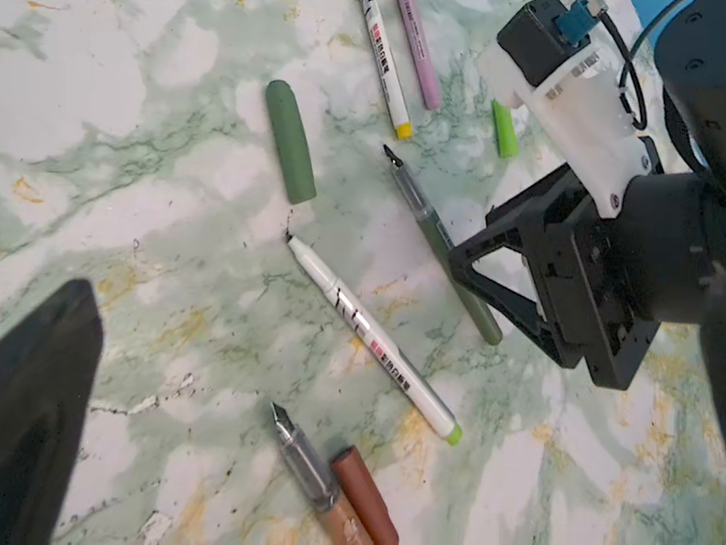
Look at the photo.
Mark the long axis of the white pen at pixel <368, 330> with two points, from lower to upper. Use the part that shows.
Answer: <459, 439> and <288, 233>
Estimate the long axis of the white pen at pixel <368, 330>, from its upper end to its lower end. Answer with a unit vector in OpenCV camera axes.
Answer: (0.64, 0.66, 0.39)
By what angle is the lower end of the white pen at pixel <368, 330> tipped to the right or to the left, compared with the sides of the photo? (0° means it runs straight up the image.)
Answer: 40 deg right
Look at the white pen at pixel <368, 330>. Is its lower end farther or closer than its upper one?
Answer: farther
